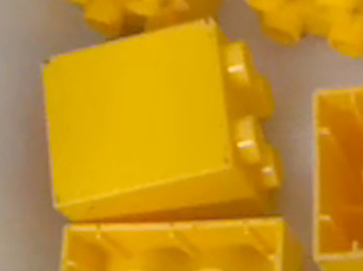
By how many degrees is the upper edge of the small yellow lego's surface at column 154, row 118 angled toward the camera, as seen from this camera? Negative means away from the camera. -20
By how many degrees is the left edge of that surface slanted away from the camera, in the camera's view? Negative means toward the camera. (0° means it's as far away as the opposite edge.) 22
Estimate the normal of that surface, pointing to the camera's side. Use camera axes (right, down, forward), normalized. [-0.33, -0.31, -0.89]
